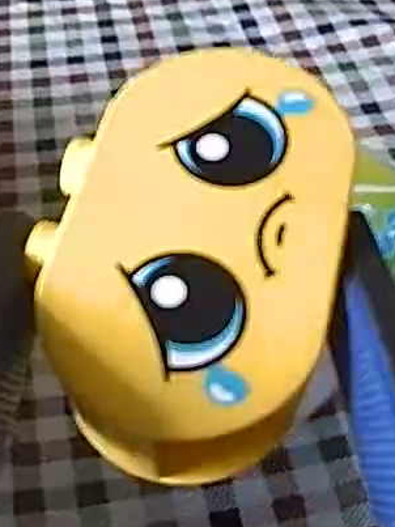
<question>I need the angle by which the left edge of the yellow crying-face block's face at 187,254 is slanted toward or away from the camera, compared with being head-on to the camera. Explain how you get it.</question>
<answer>Normal (right, down, forward): x=0.01, y=-0.38, z=-0.92
Result: 0°.</answer>
